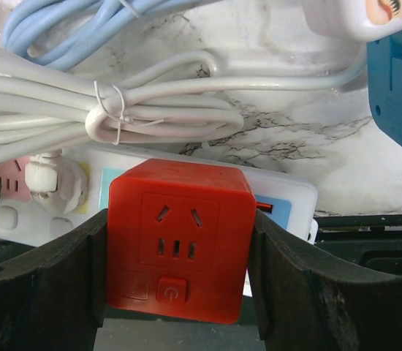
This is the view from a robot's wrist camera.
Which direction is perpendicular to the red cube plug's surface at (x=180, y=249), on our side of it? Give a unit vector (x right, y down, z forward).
(-0.01, 0.18, -0.98)
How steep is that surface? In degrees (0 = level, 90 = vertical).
22 degrees
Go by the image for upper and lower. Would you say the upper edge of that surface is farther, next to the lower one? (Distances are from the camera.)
nope
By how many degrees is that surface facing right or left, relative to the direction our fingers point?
left by 3 degrees
